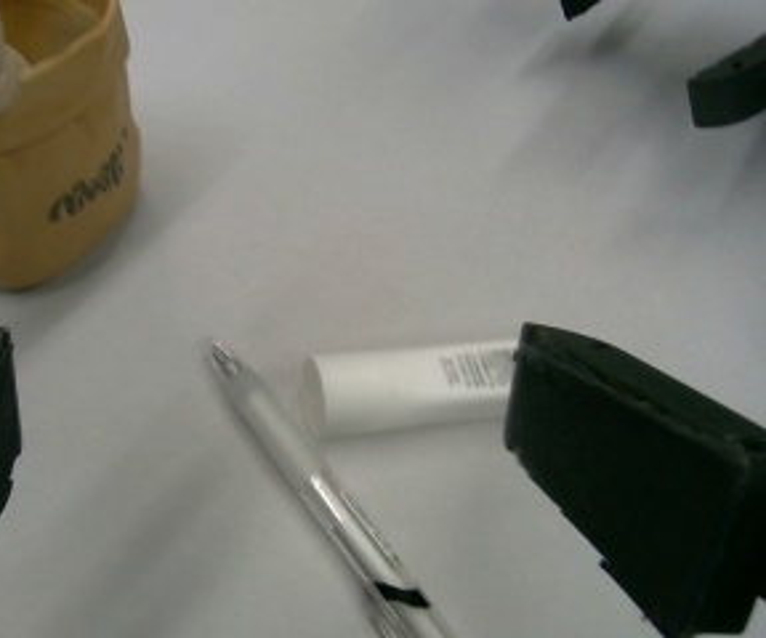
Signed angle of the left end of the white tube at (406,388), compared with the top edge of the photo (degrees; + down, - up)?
5
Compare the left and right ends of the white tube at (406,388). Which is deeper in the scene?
Right
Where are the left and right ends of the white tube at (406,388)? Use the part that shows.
(303,397) and (521,378)
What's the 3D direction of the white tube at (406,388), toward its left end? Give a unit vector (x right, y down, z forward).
[-0.91, 0.07, -0.40]
